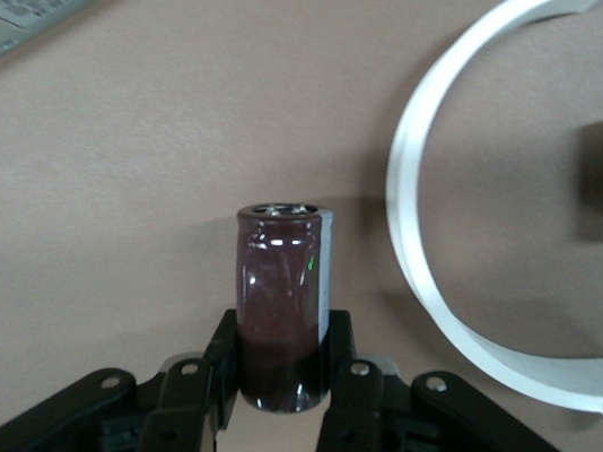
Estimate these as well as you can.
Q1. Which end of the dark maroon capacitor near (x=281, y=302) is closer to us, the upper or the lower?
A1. Upper

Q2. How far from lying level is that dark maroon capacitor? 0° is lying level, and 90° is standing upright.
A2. 0°

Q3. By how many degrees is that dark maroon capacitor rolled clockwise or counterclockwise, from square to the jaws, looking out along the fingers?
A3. 0°

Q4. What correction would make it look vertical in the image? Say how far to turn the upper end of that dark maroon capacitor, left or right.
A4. Turn it right by 1°

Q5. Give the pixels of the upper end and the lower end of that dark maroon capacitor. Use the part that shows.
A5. (x=279, y=203) and (x=284, y=413)

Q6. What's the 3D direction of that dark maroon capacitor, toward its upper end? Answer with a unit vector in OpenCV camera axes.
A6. (-0.02, -0.99, -0.13)

